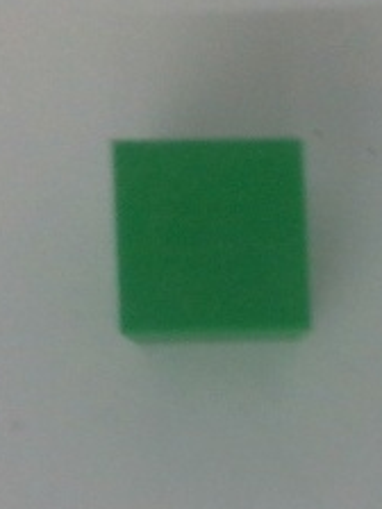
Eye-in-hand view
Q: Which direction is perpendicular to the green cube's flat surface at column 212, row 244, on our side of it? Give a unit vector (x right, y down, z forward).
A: (-0.04, -0.12, -0.99)
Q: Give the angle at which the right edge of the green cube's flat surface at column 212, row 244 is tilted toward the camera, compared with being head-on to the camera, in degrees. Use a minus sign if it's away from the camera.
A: 1
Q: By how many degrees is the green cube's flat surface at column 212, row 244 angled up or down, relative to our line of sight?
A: 7 degrees up
